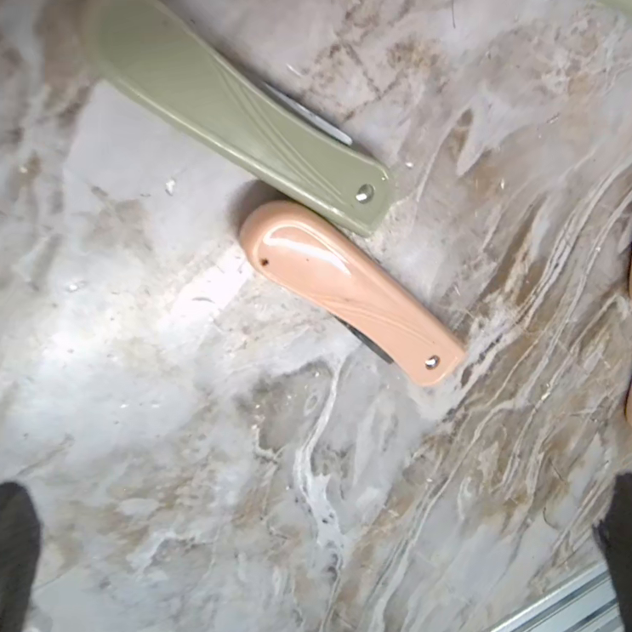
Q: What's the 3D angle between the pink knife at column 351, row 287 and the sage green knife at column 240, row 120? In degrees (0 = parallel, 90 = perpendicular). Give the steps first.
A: Ends: right column 458, row 369; left column 251, row 210
Axis, left to right (right, down, forward): [0.67, 0.42, 0.61]
Other ends: right column 383, row 219; left column 82, row 11
Other axis, left to right: [0.72, 0.34, 0.61]
Result: 6°
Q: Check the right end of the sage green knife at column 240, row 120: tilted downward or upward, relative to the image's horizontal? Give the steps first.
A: Ends: right column 383, row 219; left column 82, row 11
Result: down
